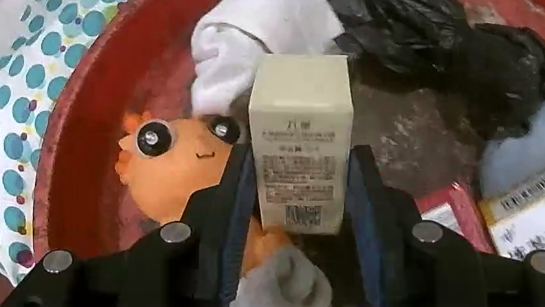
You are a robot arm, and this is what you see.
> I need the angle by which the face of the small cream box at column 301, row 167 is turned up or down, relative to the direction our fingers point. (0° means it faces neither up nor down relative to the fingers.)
down by 6°
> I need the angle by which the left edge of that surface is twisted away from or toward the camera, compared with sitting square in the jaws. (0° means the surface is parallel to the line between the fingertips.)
away from the camera by 3°
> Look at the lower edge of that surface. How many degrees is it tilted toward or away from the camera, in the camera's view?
away from the camera by 37°
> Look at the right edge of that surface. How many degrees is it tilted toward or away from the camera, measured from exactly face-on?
toward the camera by 3°
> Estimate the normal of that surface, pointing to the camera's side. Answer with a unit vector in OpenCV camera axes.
(-0.10, 0.58, -0.81)
